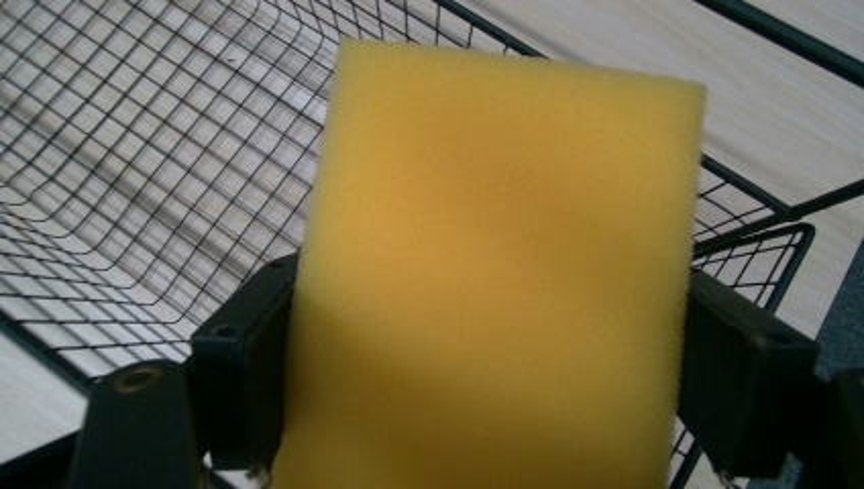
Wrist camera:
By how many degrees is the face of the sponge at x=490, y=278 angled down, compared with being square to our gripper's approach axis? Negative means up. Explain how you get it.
Normal (right, down, forward): (-0.04, -0.07, -1.00)
Fingers: (-0.01, -0.29, 0.96)
Result: -21
